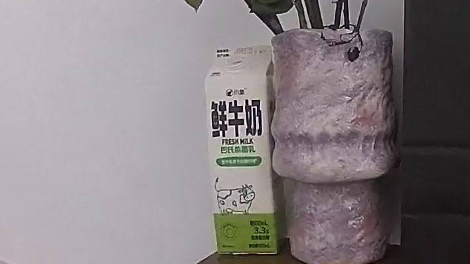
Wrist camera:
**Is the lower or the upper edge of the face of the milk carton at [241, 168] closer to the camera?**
upper

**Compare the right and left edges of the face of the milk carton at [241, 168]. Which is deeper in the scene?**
left

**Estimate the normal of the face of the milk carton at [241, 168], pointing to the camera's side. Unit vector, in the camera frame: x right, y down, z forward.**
[-0.30, 0.08, -0.95]

